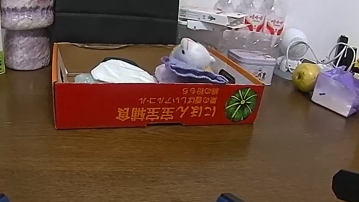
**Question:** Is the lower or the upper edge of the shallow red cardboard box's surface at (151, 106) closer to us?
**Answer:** upper

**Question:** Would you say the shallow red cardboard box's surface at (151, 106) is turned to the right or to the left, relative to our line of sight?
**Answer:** right

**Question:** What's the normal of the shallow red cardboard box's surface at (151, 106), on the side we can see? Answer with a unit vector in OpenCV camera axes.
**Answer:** (0.33, 0.46, -0.83)

